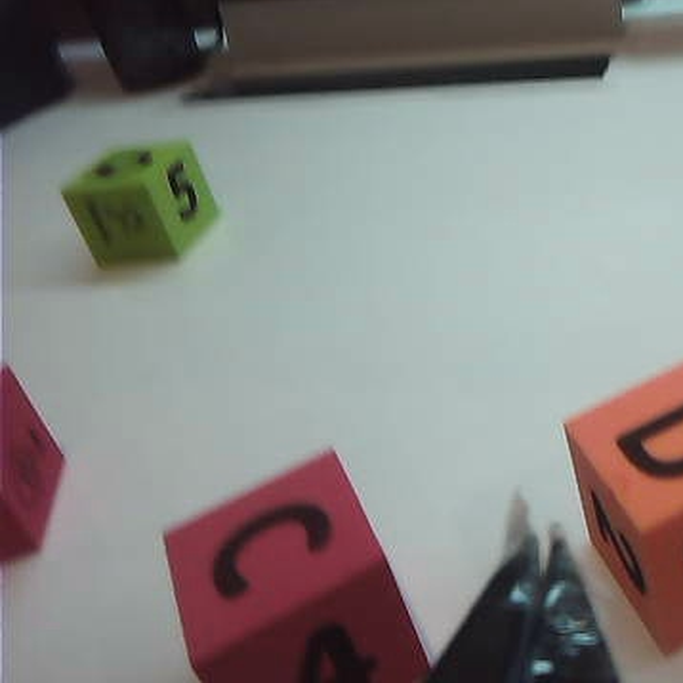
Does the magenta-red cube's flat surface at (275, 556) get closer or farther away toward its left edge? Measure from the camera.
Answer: farther away
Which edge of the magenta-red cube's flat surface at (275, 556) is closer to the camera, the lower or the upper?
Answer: the lower edge
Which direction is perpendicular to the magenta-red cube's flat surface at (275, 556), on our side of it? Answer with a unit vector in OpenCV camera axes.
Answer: (-0.29, -0.77, -0.56)
